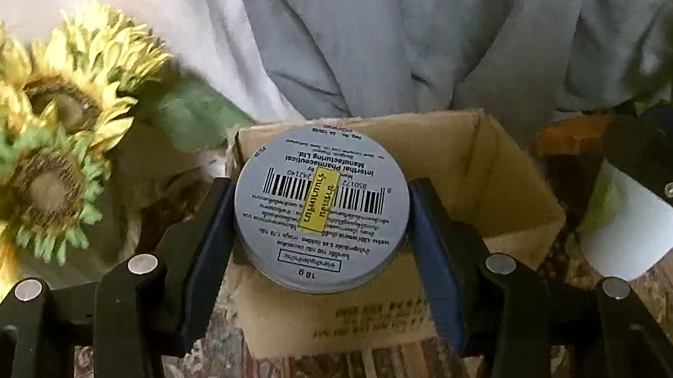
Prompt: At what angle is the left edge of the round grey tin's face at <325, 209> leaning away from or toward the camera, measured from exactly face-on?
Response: Toward by 5°

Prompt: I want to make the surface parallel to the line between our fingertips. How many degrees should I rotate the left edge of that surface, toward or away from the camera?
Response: Turn it away from the camera by 3°

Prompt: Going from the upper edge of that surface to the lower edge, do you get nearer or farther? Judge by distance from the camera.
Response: Nearer

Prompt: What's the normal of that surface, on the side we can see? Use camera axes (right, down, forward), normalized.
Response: x=0.10, y=-0.37, z=-0.92

